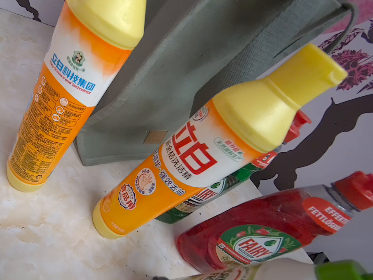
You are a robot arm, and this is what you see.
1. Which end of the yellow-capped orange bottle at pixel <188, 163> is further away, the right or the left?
left
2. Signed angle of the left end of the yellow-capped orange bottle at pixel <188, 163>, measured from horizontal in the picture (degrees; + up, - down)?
-36
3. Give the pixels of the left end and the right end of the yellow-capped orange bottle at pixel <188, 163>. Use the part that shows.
<96, 229> and <332, 59>
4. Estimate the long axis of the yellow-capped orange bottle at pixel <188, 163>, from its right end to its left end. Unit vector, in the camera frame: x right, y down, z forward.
x=-0.72, y=0.61, z=0.32
